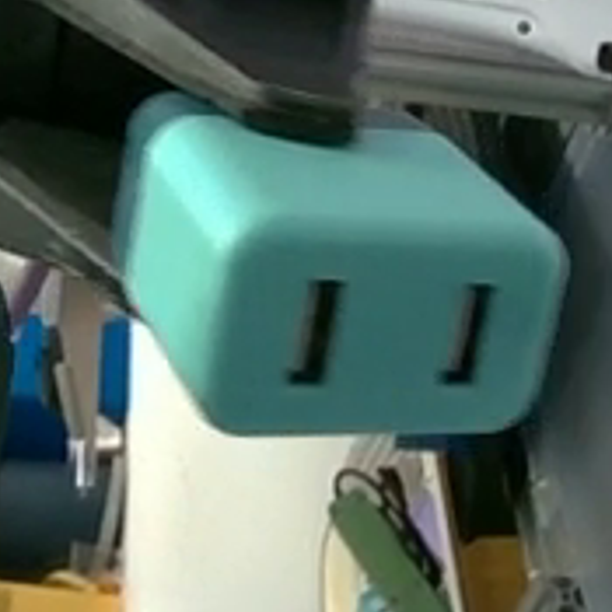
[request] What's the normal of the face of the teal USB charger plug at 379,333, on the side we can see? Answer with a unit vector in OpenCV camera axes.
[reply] [0.26, 0.43, -0.87]
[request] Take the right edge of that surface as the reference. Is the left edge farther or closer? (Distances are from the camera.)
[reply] Closer.
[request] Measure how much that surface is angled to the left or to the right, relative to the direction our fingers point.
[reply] 21° right.
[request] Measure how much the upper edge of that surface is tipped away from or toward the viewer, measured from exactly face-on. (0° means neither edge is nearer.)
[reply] 28° toward.
